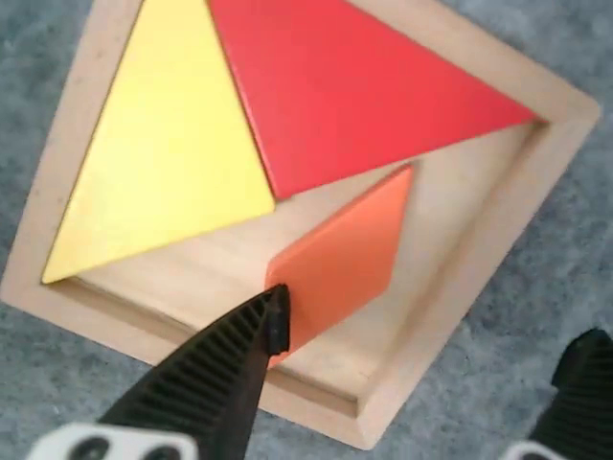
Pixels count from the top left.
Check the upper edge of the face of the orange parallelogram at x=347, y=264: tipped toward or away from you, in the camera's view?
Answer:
toward
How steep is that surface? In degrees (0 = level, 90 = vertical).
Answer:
5 deg
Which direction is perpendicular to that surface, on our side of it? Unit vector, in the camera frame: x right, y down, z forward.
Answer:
[0.04, 0.36, -0.93]
